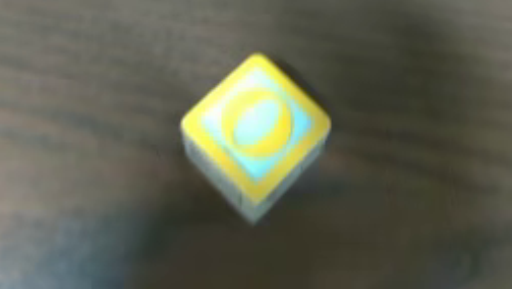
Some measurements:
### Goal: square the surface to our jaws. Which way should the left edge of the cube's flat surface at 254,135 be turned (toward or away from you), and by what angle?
Turn it away from me by 2°.

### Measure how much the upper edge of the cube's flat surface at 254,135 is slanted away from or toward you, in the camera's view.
Away by 13°.

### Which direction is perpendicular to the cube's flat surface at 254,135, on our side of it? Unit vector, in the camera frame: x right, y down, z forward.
x=0.03, y=-0.22, z=-0.98

